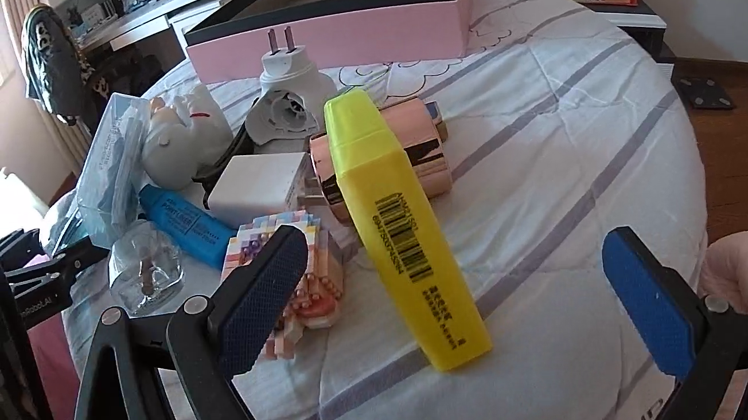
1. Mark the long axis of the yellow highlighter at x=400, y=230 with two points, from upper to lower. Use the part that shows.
x=339, y=95 and x=471, y=359
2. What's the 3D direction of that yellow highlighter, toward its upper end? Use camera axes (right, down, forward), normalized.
[-0.41, -0.89, 0.19]
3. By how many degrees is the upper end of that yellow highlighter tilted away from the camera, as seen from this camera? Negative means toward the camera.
7
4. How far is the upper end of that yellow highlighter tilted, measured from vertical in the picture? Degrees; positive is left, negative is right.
26
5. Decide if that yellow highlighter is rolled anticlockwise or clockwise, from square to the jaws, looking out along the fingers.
Anticlockwise.
